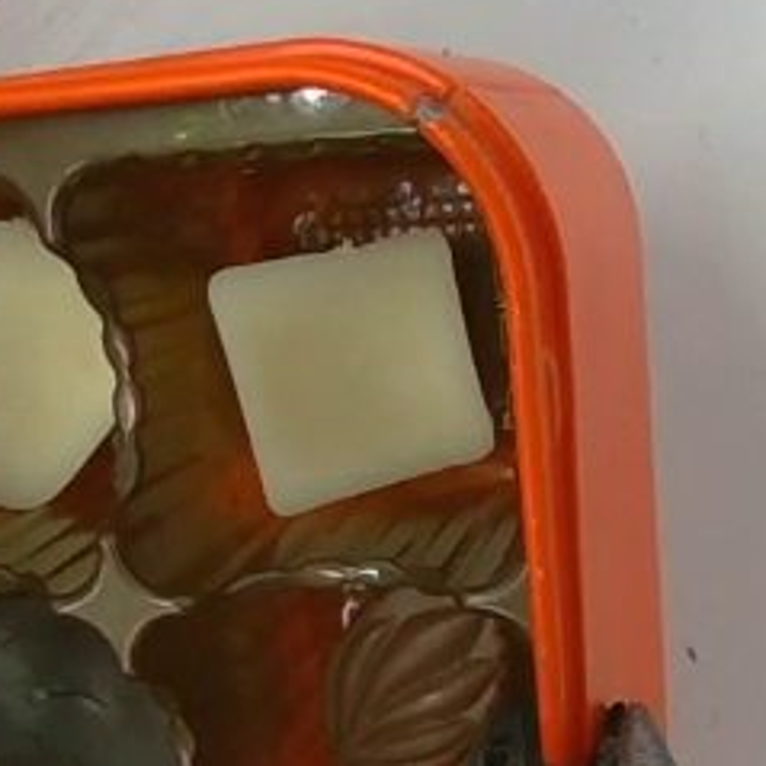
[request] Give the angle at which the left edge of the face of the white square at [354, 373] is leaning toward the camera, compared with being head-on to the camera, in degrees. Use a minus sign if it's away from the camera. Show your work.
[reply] Normal (right, down, forward): (-0.13, 0.16, -0.98)
Result: -9
